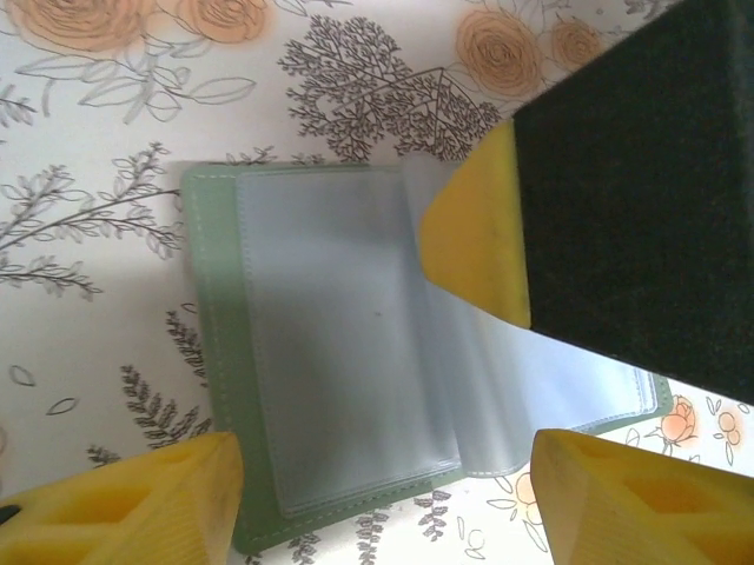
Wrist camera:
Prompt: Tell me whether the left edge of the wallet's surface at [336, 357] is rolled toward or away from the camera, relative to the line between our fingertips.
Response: Toward

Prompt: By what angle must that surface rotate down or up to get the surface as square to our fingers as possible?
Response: Turn it down by 37°

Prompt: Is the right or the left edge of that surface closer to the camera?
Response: Left

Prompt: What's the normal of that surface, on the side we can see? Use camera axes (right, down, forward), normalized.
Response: x=0.29, y=-0.20, z=-0.94

